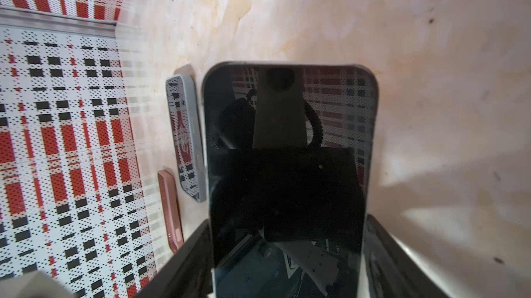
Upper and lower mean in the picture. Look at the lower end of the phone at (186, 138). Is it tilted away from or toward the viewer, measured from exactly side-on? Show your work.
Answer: Ends: lower (195, 203); upper (177, 73)
Axis, upper to lower (right, down, forward): (0.10, 0.96, 0.24)
Result: Away from the viewer.
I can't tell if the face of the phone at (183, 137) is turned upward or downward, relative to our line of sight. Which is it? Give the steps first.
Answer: Normal (right, down, forward): (-0.72, 0.25, -0.65)
Result: Downward.
